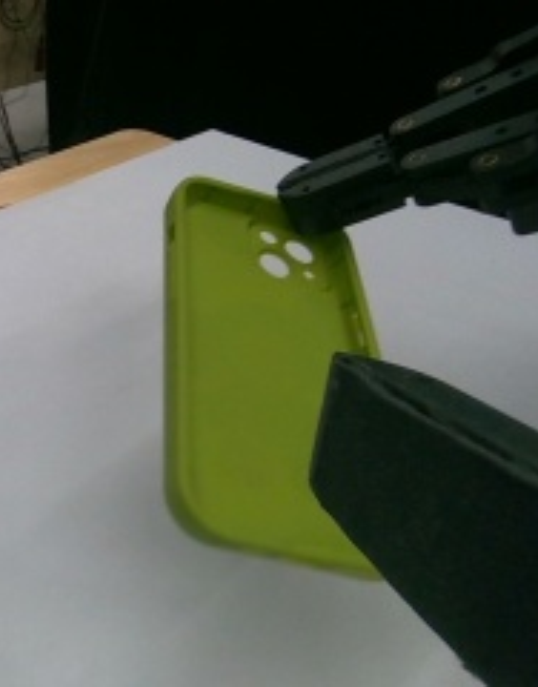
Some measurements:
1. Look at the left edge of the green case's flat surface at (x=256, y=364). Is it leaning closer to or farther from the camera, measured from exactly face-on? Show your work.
Normal (right, down, forward): [0.54, -0.55, -0.64]
Result: Closer
